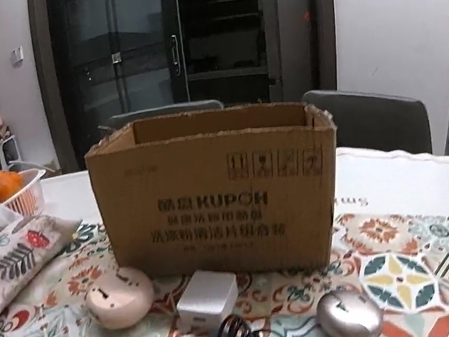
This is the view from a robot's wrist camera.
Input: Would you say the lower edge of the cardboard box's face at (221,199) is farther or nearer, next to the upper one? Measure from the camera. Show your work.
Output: Normal (right, down, forward): x=-0.09, y=0.36, z=-0.93
Result: farther
